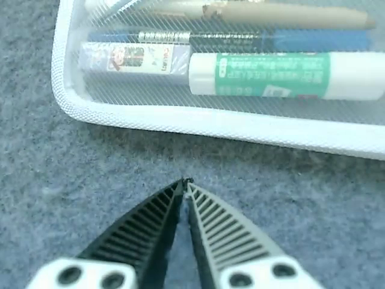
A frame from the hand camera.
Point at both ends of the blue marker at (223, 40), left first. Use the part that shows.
(87, 35) and (370, 45)
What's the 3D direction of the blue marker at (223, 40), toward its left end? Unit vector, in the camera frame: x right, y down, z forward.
x=-0.96, y=-0.13, z=0.25
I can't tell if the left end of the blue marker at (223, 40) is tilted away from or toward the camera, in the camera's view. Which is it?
away
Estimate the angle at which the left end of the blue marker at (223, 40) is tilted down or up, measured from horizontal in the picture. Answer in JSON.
{"direction": "up", "degrees": 2}
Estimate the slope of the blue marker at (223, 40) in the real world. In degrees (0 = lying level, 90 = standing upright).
1 deg
